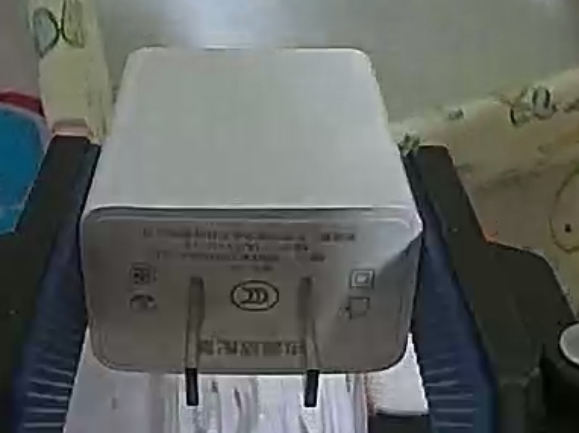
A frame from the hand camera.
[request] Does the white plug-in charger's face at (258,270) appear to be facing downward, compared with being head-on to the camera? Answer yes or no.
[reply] Yes.
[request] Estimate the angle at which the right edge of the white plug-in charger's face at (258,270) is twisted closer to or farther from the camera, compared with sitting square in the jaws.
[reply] Closer by 2°.
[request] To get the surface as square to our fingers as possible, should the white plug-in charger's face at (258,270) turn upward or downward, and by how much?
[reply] Turn it up by 1°.
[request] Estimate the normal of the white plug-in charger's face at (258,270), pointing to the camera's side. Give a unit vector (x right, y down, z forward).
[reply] [0.02, 0.56, -0.83]
